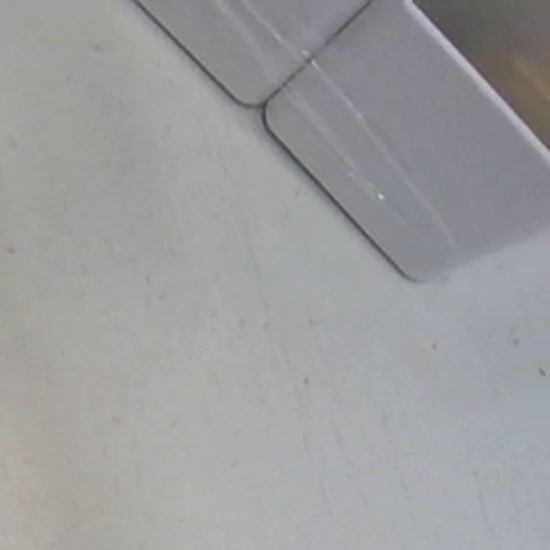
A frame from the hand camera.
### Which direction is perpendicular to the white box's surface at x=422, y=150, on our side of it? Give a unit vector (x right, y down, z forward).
x=-0.54, y=0.59, z=-0.60

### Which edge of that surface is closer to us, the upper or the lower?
Upper

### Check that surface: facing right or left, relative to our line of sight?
Left

